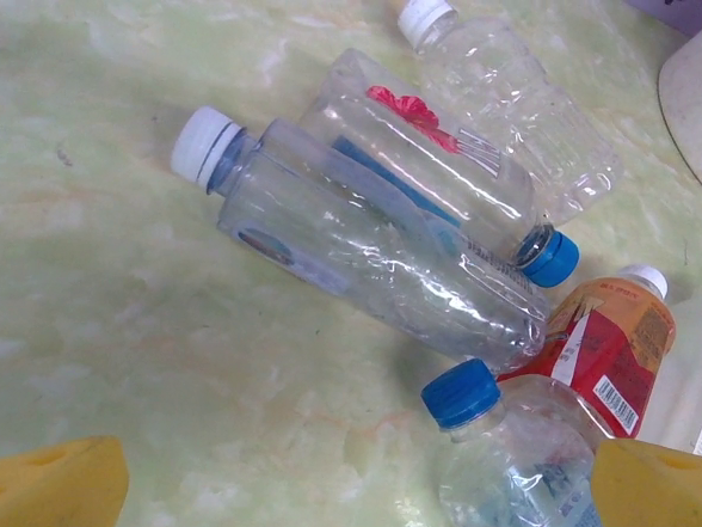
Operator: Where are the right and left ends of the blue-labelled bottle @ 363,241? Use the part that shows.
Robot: 538,351 and 183,129
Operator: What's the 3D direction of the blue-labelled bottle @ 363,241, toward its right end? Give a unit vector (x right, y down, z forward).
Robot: (0.84, 0.51, 0.15)
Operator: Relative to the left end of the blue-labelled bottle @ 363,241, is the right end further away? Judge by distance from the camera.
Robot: yep
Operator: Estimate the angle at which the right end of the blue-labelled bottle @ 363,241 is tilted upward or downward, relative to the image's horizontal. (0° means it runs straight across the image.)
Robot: 32 degrees downward
